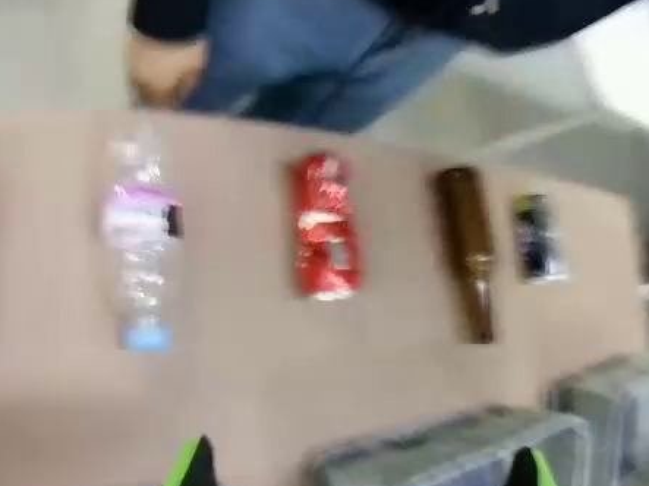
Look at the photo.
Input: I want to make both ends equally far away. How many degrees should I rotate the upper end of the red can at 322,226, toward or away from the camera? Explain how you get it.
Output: Ends: upper 312,153; lower 332,299
Axis, lower to upper (right, down, forward): [-0.13, -0.96, 0.24]
Result: turn it 16 deg toward the camera
